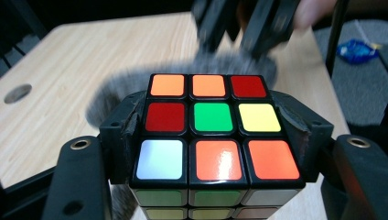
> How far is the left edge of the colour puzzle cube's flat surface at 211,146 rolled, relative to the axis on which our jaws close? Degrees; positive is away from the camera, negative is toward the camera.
-1
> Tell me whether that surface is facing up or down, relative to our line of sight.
up
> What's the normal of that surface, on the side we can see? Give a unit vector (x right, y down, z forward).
x=0.01, y=-0.63, z=-0.78
